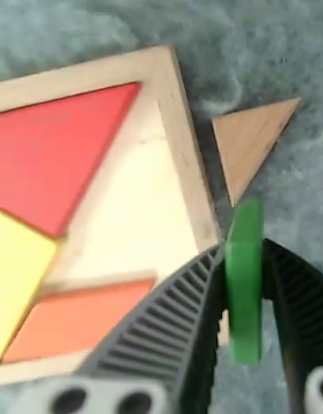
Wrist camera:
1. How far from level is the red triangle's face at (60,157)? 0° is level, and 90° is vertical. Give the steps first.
Normal (right, down, forward): (-0.26, 0.26, -0.93)
Up: (-0.25, 0.25, -0.93)
Result: 1 degree.
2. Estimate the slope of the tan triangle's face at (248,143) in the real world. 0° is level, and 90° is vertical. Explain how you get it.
Normal (right, down, forward): (-0.30, 0.22, -0.93)
Up: (-0.25, 0.25, -0.93)
Result: 3 degrees.
